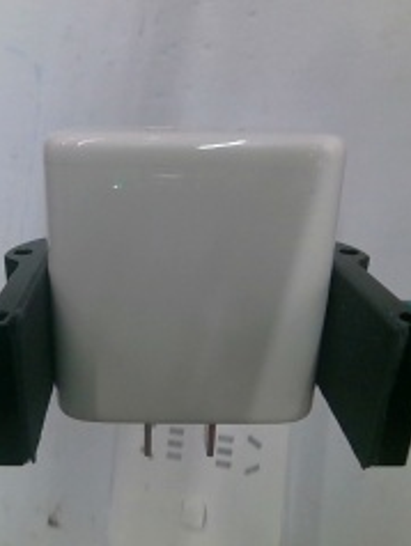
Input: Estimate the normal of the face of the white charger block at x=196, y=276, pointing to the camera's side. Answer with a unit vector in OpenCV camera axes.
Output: (0.10, 0.32, -0.94)
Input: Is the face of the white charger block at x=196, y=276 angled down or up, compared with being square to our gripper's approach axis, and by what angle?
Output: 1° down.
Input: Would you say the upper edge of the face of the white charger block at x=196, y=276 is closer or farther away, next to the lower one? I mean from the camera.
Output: Closer.
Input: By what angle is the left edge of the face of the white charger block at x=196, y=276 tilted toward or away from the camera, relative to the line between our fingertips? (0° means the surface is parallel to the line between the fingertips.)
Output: 2° away.
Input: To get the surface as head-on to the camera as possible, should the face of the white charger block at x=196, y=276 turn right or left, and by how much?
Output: Turn it 5° left.
